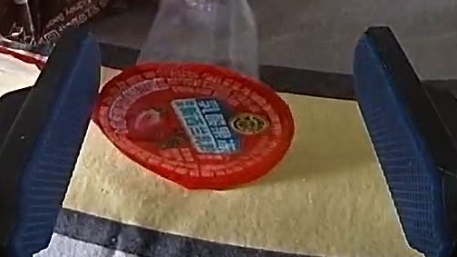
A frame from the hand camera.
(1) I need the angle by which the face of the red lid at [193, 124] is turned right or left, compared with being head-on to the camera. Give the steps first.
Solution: Normal (right, down, forward): x=0.05, y=0.76, z=-0.65
Result: 0°
